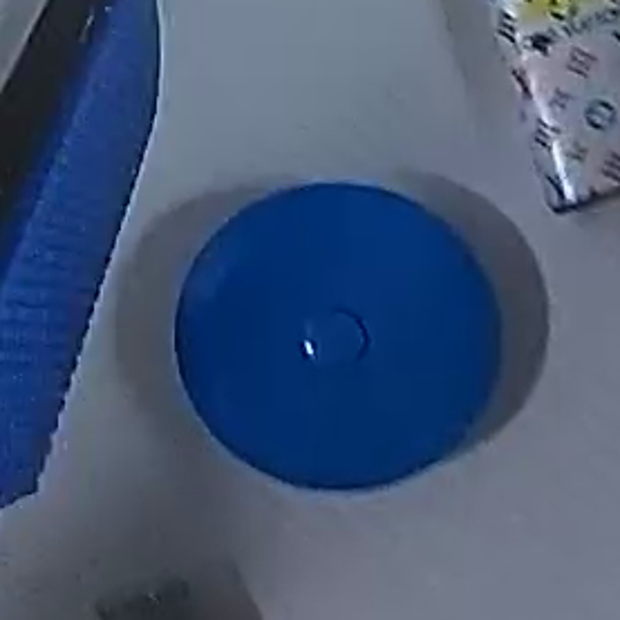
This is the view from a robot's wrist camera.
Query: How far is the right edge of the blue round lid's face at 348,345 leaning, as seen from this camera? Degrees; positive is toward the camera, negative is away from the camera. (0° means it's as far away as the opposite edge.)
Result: 6
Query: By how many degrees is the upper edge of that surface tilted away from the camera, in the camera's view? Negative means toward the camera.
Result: -2
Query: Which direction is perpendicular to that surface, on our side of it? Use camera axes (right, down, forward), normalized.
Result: (-0.13, 0.01, -0.99)
